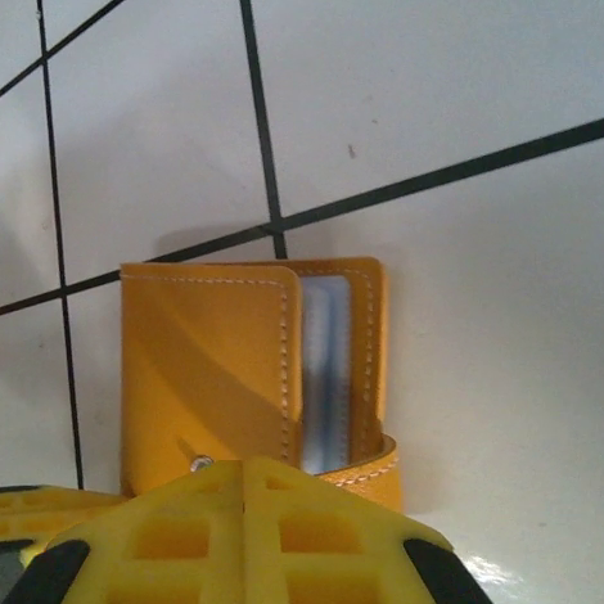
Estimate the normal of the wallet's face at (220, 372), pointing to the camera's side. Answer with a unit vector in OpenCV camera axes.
(-0.56, 0.05, -0.83)

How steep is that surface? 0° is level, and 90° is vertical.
6 degrees

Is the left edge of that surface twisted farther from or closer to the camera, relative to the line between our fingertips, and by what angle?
41 degrees farther from the camera

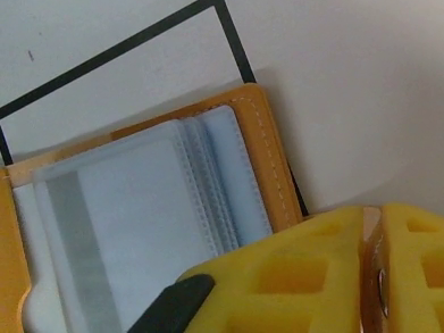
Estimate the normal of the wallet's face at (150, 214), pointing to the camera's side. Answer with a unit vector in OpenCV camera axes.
(-0.53, 0.19, -0.82)

